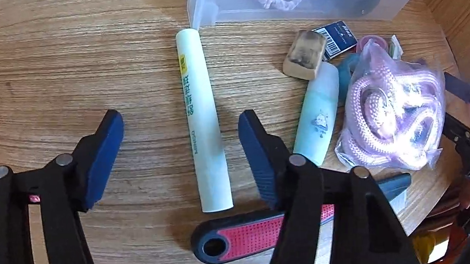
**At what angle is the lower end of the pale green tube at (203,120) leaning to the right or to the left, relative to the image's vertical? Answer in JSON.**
{"direction": "right", "degrees": 10}

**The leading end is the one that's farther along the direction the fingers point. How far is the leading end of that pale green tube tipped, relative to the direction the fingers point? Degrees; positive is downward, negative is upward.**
-43

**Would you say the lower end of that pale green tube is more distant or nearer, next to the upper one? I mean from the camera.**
Nearer

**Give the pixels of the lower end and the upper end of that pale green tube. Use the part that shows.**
(218,211) and (186,28)

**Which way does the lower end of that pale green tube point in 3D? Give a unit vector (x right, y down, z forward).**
x=0.21, y=0.96, z=-0.17

